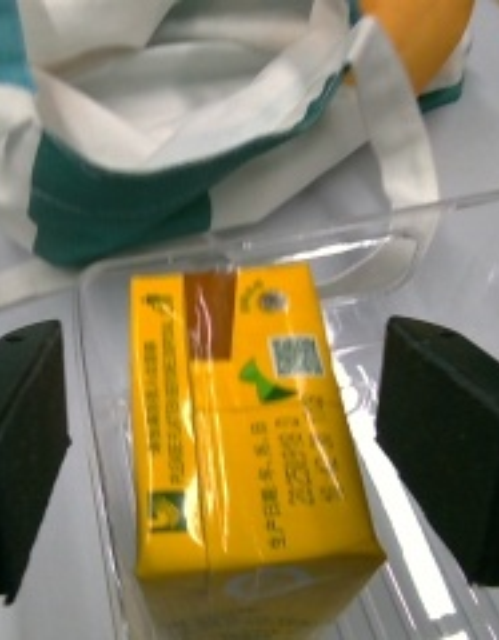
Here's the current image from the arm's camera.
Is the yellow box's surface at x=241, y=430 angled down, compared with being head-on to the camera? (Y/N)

N

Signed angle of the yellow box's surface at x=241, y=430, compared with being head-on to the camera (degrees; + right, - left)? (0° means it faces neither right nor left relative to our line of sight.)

3

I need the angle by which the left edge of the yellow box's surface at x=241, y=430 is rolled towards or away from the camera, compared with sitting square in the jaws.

away from the camera by 3°

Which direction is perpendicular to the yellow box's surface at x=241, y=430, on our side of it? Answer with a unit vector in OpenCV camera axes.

[0.05, -0.60, -0.80]

